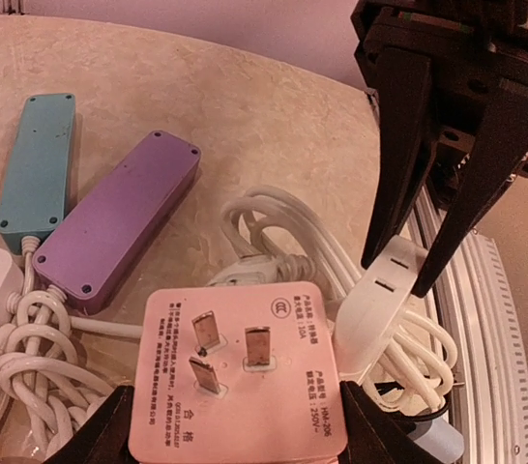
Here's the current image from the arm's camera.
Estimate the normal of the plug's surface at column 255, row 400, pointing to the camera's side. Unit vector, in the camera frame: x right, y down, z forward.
x=0.01, y=-0.73, z=-0.68

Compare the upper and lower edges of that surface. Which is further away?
Upper.

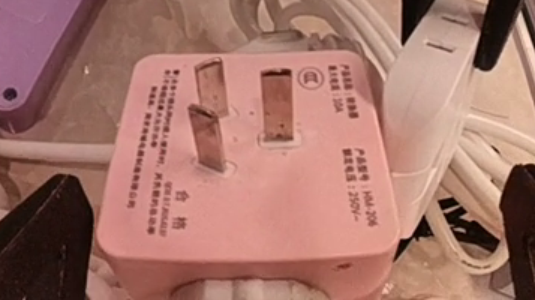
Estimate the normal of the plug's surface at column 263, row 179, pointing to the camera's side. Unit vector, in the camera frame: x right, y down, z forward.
x=-0.02, y=-0.58, z=-0.81

